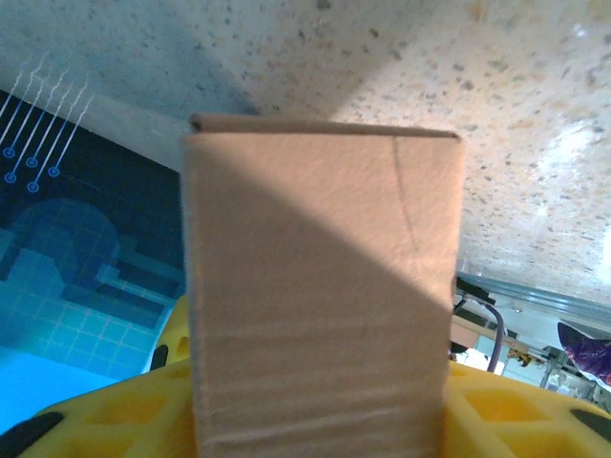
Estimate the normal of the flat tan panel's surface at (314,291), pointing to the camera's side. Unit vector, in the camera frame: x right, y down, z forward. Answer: [0.19, 0.15, -0.97]
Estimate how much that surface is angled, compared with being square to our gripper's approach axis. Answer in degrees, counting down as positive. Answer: -17
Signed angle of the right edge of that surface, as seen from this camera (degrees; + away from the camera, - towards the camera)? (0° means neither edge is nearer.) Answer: 13
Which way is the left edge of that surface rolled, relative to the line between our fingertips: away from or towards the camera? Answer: Towards.
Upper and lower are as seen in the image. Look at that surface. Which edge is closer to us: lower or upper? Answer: Upper.
